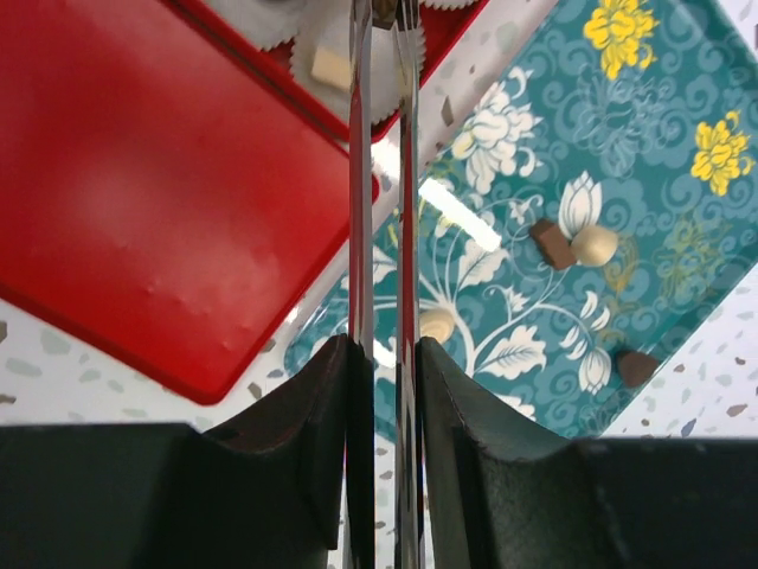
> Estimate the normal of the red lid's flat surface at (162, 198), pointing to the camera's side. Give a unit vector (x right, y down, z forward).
(0.18, 0.28, -0.94)
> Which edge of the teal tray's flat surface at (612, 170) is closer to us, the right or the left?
left
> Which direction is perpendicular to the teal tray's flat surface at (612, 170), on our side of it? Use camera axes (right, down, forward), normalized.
(0.18, 0.28, -0.94)
